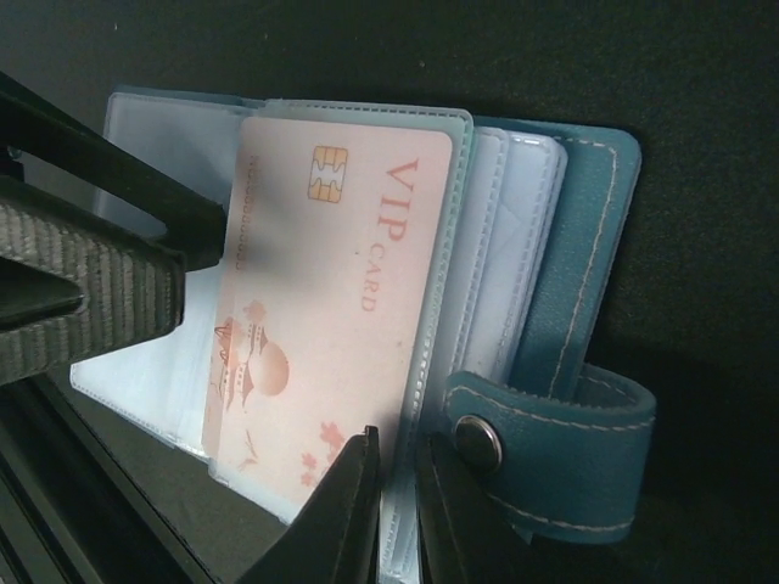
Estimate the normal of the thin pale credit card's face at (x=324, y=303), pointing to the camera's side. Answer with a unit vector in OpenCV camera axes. (-0.50, 0.01, -0.86)
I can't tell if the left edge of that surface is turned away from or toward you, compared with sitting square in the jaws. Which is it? away from me
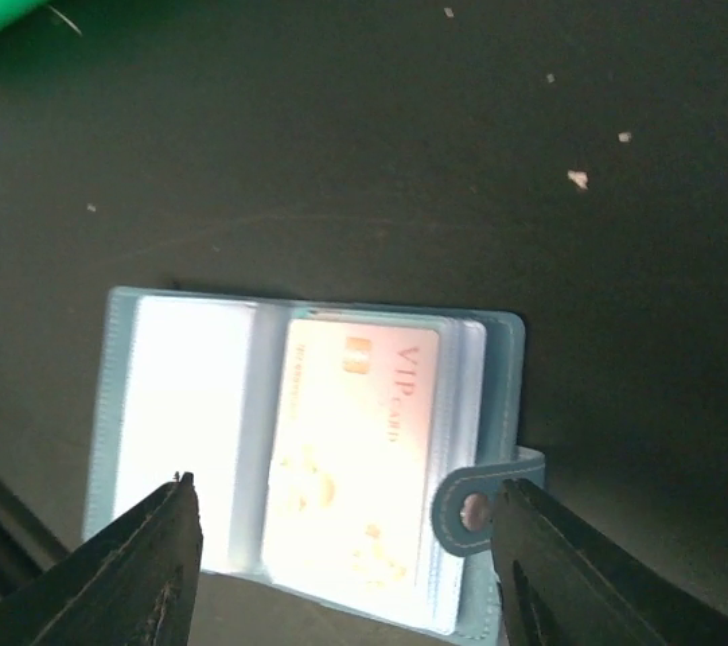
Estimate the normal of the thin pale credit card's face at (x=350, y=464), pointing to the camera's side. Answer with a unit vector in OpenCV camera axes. (-0.35, -0.12, -0.93)
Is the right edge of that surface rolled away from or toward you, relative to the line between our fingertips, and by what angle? 23 degrees toward me
